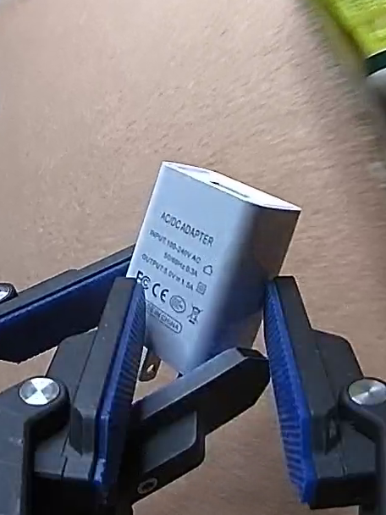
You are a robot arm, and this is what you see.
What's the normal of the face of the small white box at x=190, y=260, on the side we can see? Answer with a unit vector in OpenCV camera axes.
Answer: [-0.58, -0.02, -0.81]
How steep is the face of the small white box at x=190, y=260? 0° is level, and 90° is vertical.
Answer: 9 degrees
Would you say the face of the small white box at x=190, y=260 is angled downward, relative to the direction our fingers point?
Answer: No
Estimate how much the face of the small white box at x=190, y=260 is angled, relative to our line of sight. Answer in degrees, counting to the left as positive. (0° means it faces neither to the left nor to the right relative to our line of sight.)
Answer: 36
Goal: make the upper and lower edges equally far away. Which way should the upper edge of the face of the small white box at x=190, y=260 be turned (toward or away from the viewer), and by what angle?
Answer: Turn it 1 degree toward the viewer
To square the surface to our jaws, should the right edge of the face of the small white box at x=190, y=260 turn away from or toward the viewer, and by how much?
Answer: Turn it 35 degrees away from the viewer
